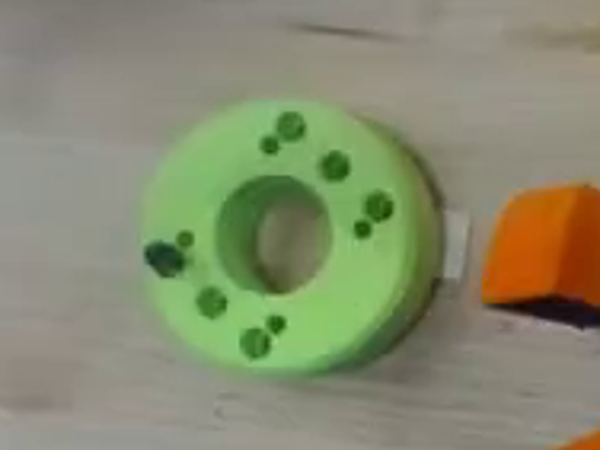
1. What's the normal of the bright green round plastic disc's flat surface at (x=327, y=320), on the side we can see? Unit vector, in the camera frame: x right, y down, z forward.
x=-0.50, y=-0.15, z=-0.85
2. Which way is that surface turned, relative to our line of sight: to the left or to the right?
to the left
